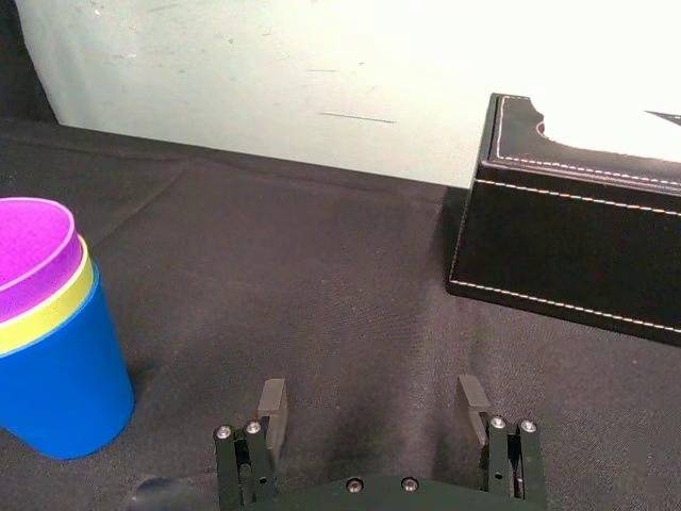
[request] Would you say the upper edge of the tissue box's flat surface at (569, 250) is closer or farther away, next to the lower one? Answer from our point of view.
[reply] closer
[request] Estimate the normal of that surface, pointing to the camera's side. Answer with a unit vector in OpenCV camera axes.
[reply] x=-0.32, y=0.60, z=-0.74
